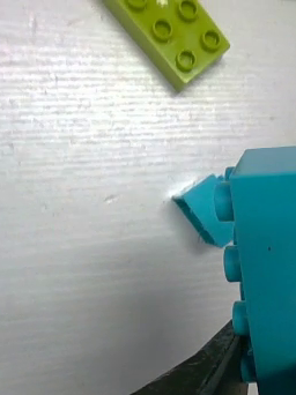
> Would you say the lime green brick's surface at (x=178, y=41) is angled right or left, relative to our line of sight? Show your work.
Normal (right, down, forward): [0.09, 0.01, -1.00]
Result: right
